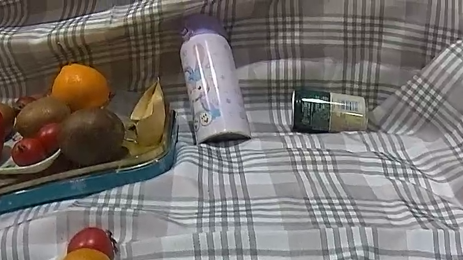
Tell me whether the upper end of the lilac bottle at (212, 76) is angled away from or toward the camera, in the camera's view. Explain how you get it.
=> Ends: upper (197, 14); lower (226, 140)
Axis, lower to upper (right, down, forward): (-0.16, -0.89, 0.42)
Result: Away.
